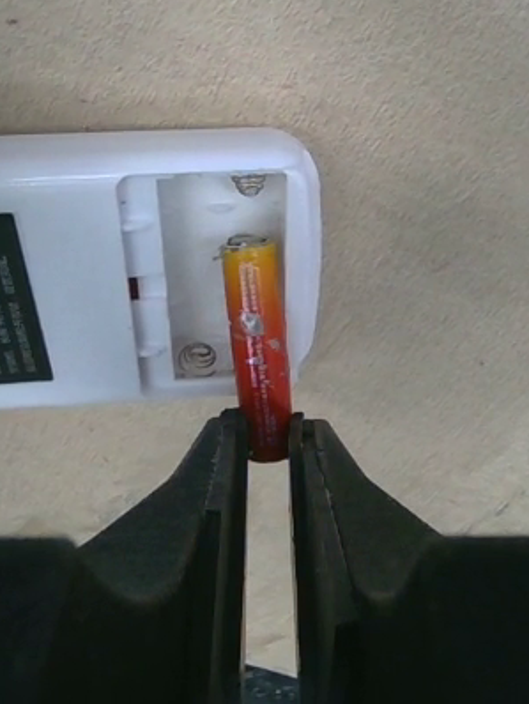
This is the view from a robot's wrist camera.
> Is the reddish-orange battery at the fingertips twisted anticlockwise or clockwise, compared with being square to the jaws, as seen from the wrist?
Anticlockwise
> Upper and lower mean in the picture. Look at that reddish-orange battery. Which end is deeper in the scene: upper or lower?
The lower end
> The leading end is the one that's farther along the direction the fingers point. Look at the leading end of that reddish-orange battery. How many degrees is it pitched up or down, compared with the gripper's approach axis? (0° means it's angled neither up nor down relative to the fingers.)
Up by 55 degrees
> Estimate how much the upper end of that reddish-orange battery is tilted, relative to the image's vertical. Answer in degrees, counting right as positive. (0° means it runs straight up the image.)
-8
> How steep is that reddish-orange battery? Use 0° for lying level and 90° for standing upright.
18 degrees
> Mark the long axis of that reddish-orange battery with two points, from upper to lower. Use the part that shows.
(243, 235) and (276, 461)
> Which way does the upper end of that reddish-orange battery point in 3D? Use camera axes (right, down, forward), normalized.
[-0.14, -0.95, -0.27]
